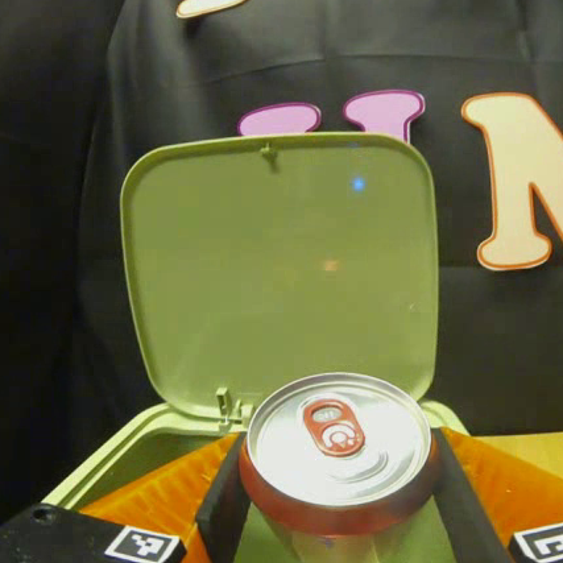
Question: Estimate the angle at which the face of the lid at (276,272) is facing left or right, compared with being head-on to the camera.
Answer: 6° left

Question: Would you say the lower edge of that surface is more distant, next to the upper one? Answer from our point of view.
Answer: Yes

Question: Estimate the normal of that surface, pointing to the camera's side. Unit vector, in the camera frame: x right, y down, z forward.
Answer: x=-0.09, y=0.26, z=-0.96

